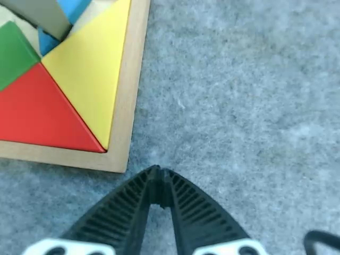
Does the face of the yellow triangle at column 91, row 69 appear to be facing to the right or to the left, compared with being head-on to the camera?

left

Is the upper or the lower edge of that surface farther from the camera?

upper

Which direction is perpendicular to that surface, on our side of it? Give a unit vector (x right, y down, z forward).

(-0.09, -0.13, -0.99)

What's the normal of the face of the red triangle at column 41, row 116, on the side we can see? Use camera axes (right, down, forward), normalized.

(-0.11, -0.13, -0.99)

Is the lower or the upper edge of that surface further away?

upper

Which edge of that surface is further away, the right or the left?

left

